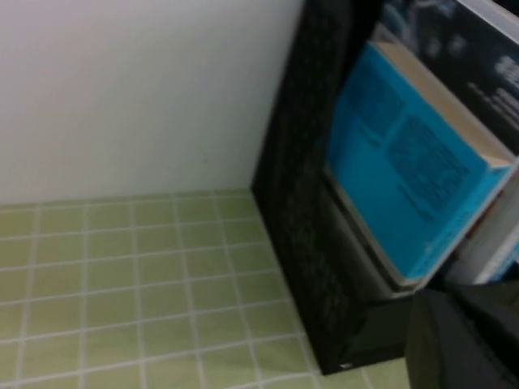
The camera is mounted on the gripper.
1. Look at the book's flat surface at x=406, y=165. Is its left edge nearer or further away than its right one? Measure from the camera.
further away
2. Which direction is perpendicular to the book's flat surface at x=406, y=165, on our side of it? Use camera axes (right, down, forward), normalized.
[-0.91, -0.04, -0.40]
